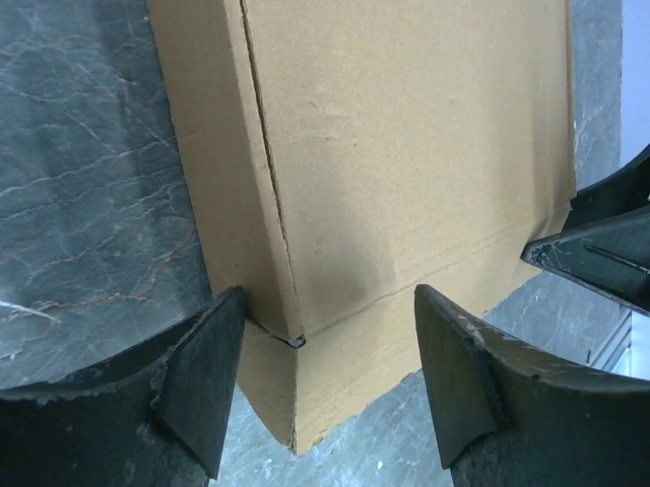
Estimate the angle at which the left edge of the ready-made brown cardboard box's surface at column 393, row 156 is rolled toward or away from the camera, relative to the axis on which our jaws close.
41 degrees toward
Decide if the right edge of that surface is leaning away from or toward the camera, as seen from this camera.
away
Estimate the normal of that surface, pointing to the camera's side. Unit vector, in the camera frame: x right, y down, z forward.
x=0.65, y=0.08, z=-0.76
